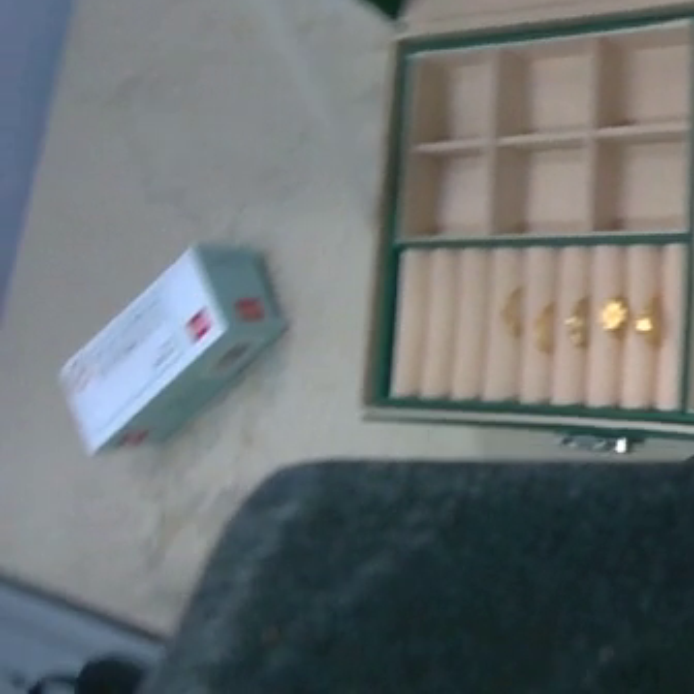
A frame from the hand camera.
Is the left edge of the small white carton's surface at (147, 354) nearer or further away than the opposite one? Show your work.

Normal (right, down, forward): x=-0.74, y=0.01, z=-0.67
Result: Further away

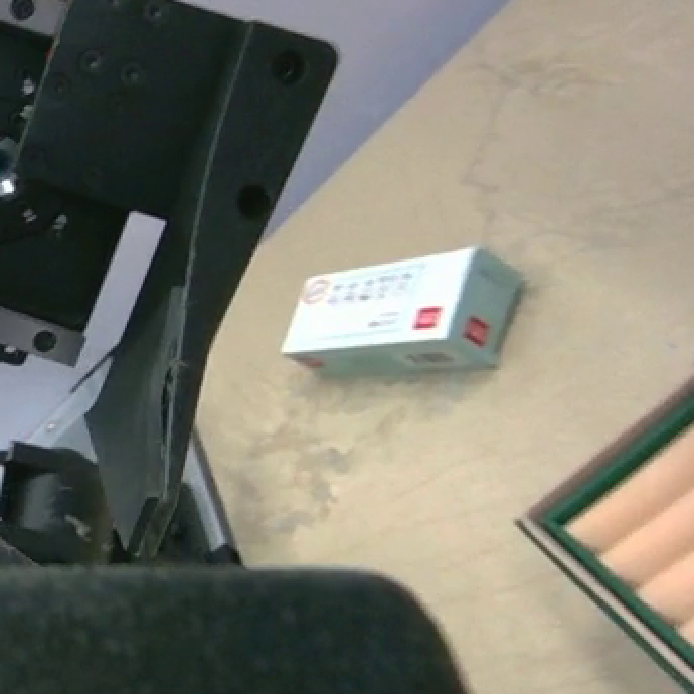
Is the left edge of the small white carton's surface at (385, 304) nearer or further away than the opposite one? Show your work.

Normal (right, down, forward): x=-0.64, y=-0.47, z=-0.61
Result: Further away

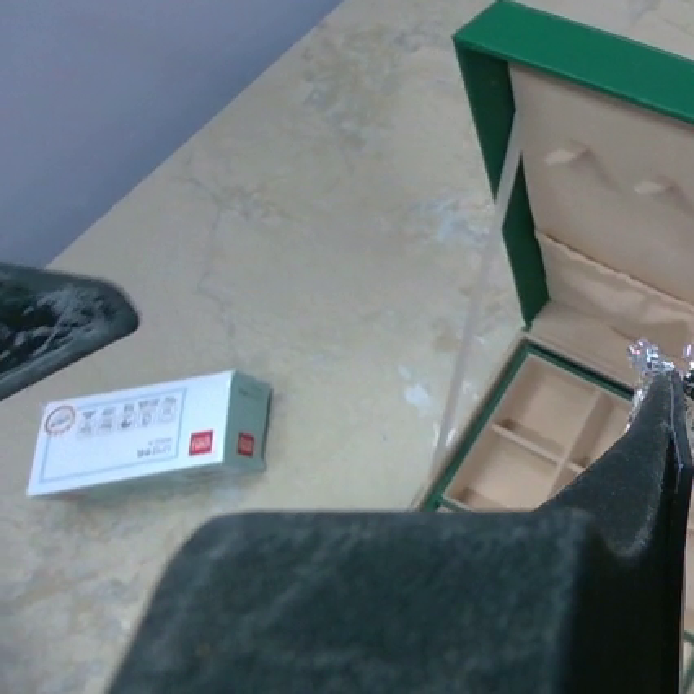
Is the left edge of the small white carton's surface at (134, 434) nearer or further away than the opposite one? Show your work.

Normal (right, down, forward): x=-0.46, y=-0.36, z=-0.81
Result: Further away

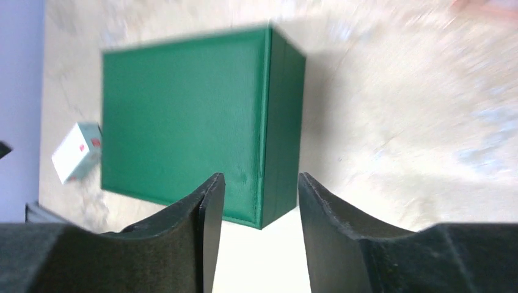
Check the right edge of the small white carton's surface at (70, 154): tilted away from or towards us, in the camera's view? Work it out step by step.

Normal (right, down, forward): x=-0.46, y=0.05, z=-0.89
Result: Towards

